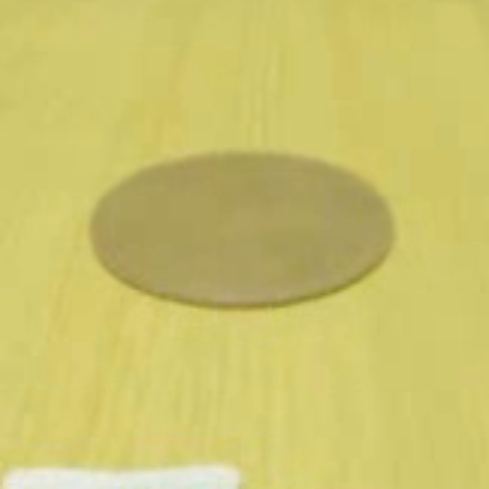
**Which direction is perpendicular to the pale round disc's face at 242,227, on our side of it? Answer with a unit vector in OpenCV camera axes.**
x=0.00, y=-0.84, z=-0.55

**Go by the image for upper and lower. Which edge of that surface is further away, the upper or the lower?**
the upper edge

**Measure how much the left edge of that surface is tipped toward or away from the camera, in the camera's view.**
0°

